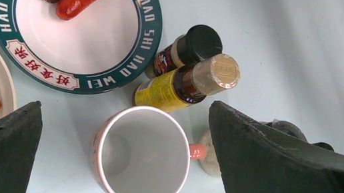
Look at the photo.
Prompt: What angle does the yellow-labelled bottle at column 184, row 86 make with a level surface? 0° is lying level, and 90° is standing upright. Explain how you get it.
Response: Ends: right column 239, row 69; left column 133, row 101
Axis, left to right (right, down, forward): [0.56, -0.15, -0.81]
Up: [0.47, -0.16, -0.87]
Result: 84 deg

